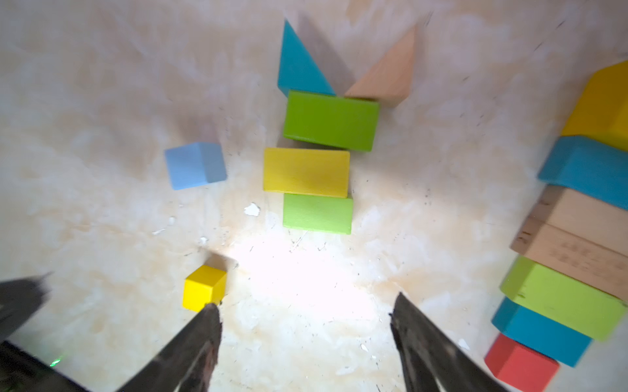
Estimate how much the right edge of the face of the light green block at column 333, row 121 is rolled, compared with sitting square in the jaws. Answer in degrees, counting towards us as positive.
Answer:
9
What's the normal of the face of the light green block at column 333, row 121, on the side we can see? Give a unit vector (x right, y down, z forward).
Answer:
x=-0.13, y=0.14, z=-0.98
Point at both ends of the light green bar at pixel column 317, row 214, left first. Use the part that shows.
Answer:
column 283, row 210 and column 352, row 218
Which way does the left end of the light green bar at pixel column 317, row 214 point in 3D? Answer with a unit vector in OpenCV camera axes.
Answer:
x=-0.99, y=-0.10, z=0.12
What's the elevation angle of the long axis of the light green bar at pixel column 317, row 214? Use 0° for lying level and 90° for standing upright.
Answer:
0 degrees
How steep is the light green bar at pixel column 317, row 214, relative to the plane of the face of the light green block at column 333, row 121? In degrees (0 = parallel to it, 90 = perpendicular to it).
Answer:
0 degrees
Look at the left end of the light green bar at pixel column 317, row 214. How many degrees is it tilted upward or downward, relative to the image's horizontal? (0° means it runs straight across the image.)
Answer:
7 degrees up
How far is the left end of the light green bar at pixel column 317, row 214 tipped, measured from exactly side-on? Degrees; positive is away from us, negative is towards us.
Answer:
6
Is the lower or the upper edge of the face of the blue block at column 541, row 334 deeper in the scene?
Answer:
lower
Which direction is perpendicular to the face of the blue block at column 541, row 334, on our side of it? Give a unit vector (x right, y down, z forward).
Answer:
x=-0.14, y=0.13, z=-0.98
